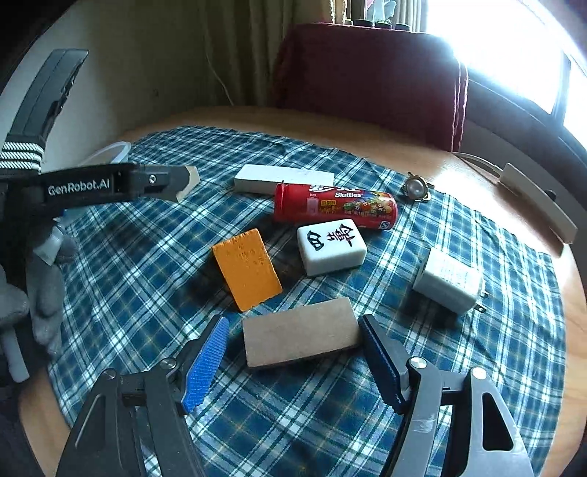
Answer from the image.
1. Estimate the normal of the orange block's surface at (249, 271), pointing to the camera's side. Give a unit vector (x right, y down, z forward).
x=0.35, y=-0.07, z=-0.93
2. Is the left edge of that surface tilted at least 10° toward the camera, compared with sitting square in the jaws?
Yep.
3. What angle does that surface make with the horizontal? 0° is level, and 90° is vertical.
44°.
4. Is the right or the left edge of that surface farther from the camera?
Right.
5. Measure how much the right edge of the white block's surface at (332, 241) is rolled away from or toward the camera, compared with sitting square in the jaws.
Toward by 2°.
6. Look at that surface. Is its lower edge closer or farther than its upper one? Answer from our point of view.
Closer.
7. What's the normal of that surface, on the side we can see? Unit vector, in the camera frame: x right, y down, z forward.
x=-0.04, y=-0.65, z=-0.76
